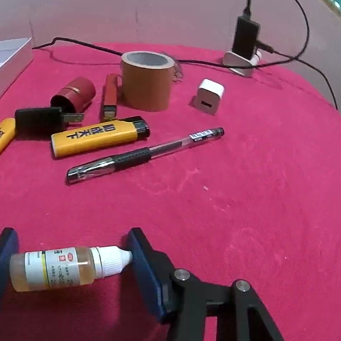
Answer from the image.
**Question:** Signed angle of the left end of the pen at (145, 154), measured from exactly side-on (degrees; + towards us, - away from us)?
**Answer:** 29

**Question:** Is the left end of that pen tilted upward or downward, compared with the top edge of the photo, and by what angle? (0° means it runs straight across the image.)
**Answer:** down by 16°

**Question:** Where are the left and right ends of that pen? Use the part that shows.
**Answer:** (64, 178) and (224, 131)

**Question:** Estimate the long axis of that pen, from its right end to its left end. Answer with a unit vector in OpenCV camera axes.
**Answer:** (-0.82, 0.27, -0.50)

